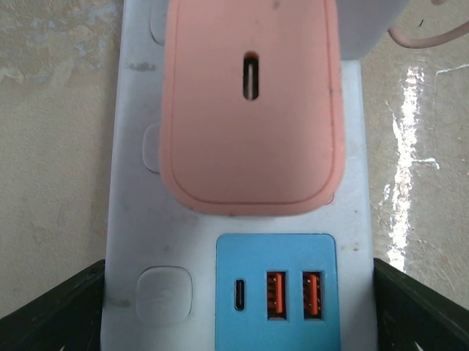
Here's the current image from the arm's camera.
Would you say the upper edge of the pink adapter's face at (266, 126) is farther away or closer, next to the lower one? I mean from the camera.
farther away
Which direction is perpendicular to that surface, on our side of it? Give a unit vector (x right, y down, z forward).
x=-0.07, y=-0.11, z=-0.99
